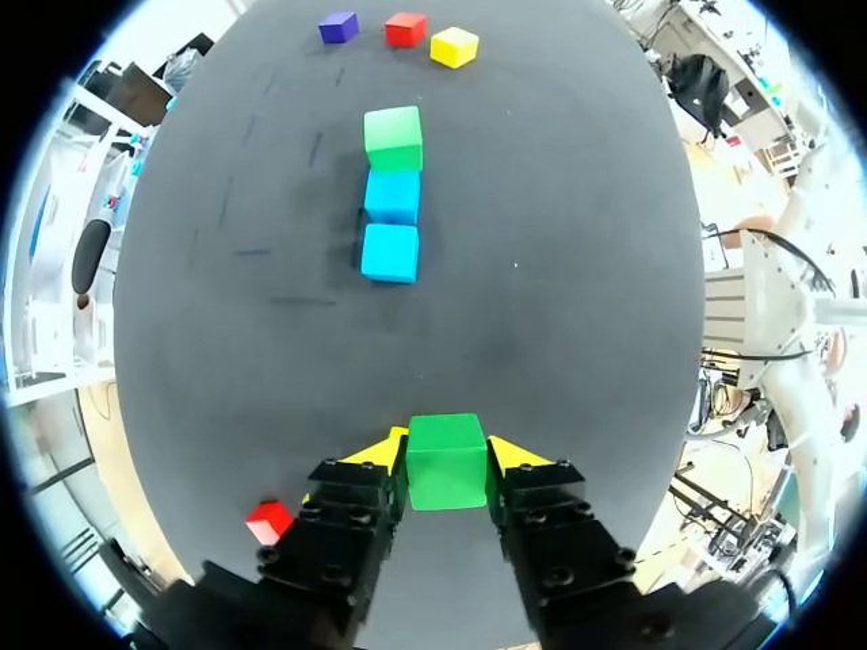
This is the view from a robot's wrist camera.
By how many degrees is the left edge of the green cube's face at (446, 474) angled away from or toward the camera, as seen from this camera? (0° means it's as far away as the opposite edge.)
Away from the camera by 1 degree

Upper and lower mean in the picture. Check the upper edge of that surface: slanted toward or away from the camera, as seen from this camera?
Toward the camera

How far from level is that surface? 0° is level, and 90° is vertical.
8 degrees

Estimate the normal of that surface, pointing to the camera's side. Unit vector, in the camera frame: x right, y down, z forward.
[-0.06, 0.15, -0.99]

